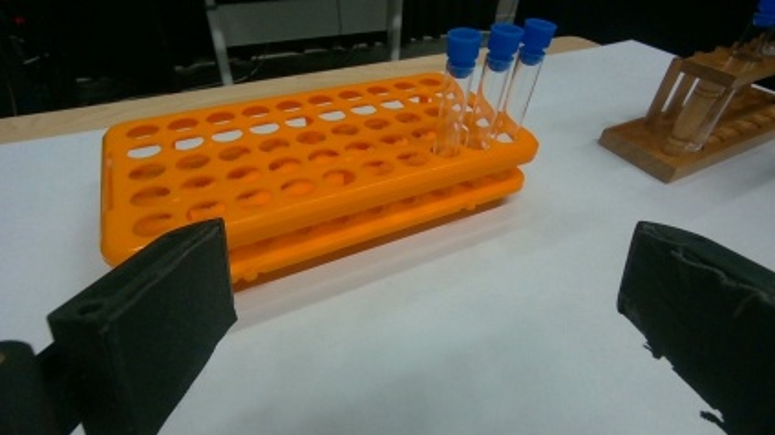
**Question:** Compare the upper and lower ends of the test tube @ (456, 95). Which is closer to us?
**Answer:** Upper

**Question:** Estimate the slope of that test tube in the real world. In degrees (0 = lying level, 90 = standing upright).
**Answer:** 84 degrees

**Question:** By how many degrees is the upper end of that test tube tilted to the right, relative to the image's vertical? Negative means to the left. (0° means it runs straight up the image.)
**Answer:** 9

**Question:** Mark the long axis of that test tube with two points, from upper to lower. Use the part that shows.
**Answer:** (466, 28) and (447, 156)

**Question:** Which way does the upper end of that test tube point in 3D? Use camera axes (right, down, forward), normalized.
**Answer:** x=0.01, y=-0.68, z=-0.73

